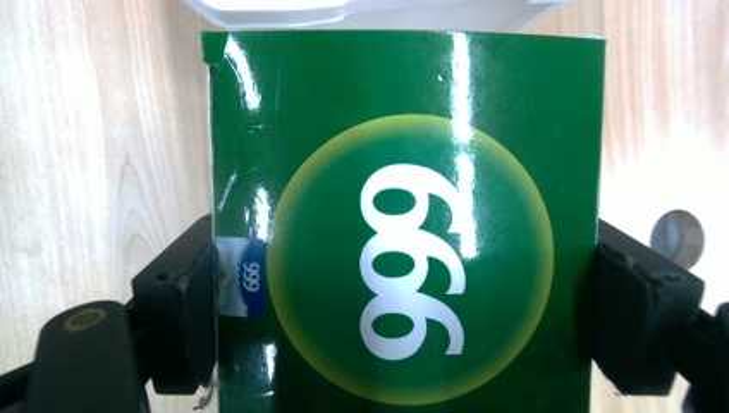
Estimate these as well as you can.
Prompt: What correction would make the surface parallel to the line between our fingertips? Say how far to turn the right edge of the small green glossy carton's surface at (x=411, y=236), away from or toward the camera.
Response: 0°.

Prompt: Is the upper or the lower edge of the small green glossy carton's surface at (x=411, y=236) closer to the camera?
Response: Upper.

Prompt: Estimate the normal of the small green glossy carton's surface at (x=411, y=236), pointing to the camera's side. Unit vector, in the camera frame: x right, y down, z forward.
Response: x=0.01, y=0.09, z=-1.00

